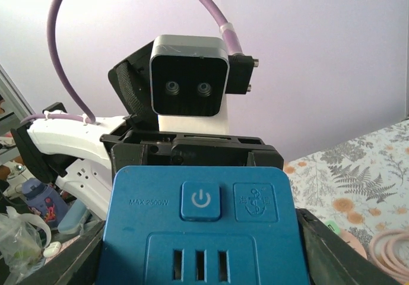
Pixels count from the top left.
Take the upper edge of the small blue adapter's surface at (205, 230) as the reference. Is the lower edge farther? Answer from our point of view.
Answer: No.
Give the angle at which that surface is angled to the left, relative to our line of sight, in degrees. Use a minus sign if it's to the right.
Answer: -4
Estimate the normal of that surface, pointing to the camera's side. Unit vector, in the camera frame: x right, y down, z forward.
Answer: [0.07, -0.51, -0.86]
